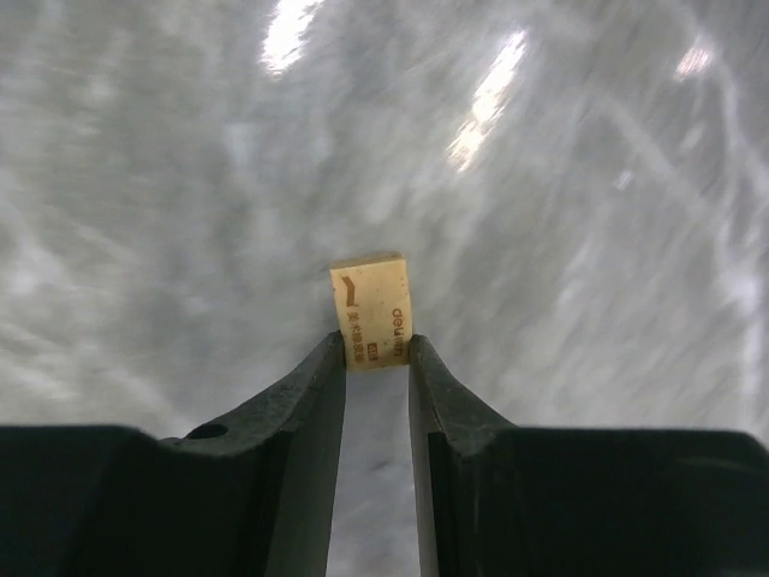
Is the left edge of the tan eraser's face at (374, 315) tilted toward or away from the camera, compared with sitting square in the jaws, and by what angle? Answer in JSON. {"direction": "toward", "degrees": 5}
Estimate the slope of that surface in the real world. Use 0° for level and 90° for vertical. 4°
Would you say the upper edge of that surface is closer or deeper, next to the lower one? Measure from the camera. Closer
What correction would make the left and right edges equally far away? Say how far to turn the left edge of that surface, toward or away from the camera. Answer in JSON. {"turn": "away", "degrees": 2}
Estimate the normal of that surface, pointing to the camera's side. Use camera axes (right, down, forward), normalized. x=0.06, y=0.23, z=-0.97
